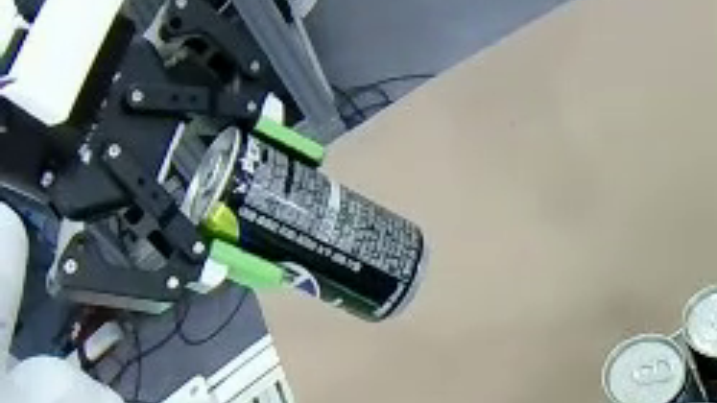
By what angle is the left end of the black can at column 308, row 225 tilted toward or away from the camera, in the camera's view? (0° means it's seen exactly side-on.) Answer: 22 degrees toward
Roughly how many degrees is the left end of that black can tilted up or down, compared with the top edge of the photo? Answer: 31 degrees up
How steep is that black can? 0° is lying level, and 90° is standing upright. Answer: 63 degrees
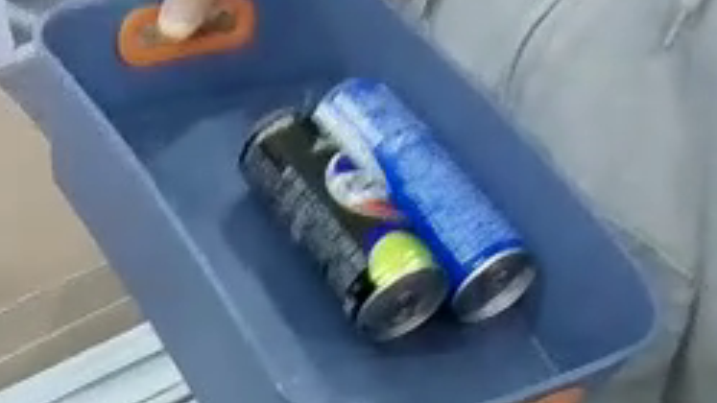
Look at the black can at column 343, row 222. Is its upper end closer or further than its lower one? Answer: further
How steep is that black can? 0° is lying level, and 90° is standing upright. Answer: 0 degrees
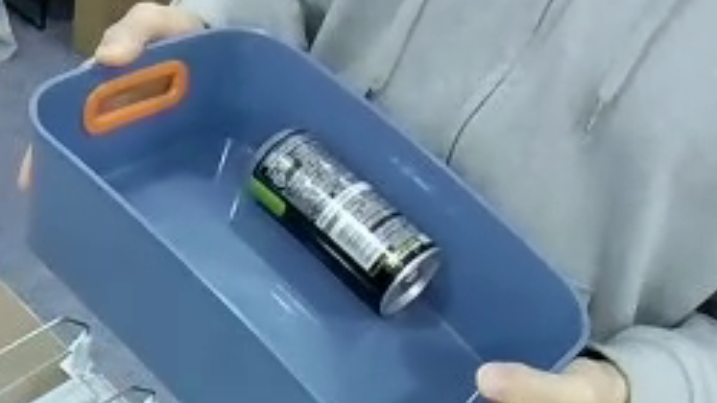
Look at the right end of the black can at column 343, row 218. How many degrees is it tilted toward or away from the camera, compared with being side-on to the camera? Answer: 20 degrees toward
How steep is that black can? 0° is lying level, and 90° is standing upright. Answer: 0 degrees
